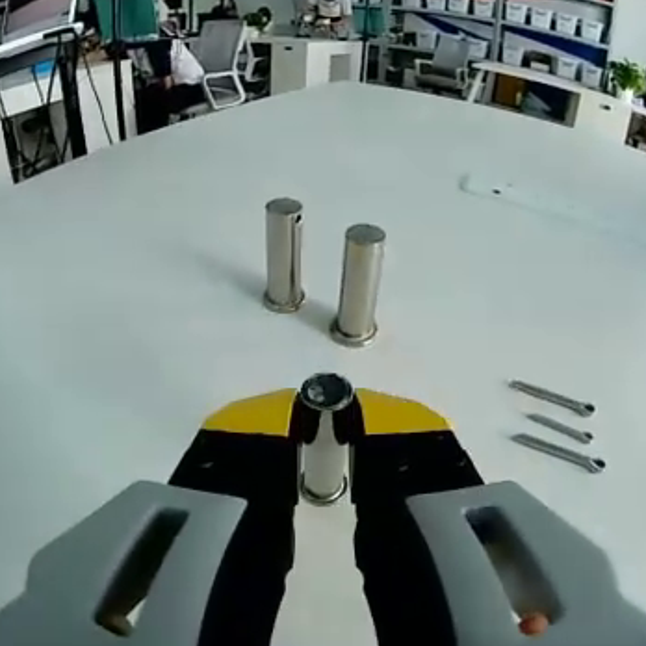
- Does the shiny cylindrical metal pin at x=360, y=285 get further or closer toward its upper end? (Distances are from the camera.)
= closer
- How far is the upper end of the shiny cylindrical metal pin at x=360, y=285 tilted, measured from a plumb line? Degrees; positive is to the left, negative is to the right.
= 1
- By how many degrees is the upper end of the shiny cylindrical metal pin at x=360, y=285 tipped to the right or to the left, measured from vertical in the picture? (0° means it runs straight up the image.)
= to the right by 7 deg
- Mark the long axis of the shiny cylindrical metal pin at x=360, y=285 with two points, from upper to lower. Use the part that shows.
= x=366, y=224 and x=352, y=346
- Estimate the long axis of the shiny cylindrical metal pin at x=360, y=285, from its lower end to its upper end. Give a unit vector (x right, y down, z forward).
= x=0.05, y=-0.75, z=-0.66
